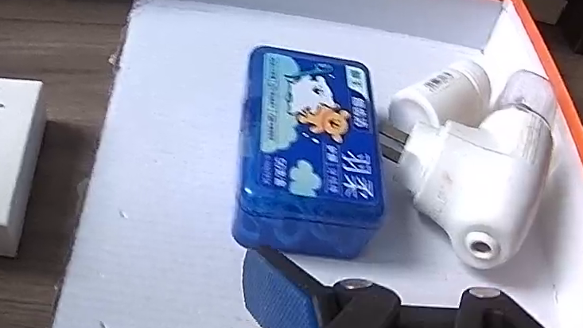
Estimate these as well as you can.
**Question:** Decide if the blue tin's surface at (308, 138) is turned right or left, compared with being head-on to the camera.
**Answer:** right

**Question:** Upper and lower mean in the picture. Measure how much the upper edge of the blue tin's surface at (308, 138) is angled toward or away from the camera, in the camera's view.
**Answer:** 42° away from the camera

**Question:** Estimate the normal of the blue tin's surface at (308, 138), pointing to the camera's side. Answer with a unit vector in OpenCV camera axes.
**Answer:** x=0.22, y=-0.62, z=-0.75

